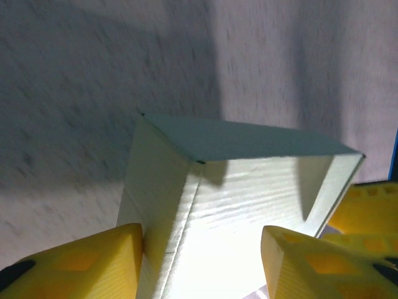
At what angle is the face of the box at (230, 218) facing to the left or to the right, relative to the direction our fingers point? 36 degrees to the right
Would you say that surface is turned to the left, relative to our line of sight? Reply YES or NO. NO
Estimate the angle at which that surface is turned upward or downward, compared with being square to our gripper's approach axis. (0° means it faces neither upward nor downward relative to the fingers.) 4 degrees downward
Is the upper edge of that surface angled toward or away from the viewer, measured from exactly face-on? Toward the viewer
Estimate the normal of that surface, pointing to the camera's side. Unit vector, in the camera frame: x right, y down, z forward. x=0.58, y=0.42, z=-0.70
